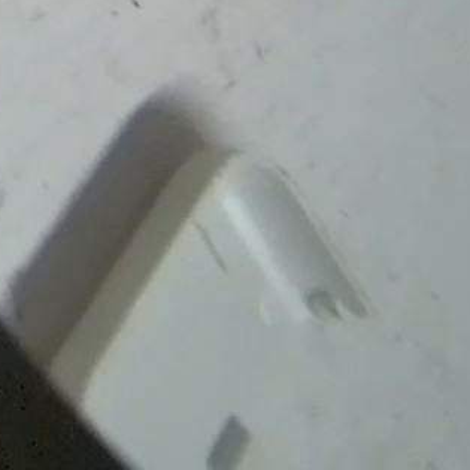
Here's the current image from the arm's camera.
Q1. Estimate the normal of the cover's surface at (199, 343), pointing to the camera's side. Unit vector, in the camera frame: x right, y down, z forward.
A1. (0.80, 0.20, -0.56)

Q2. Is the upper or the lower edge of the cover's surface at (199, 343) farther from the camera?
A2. The lower edge

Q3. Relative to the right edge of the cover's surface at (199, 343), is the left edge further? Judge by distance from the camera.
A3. No

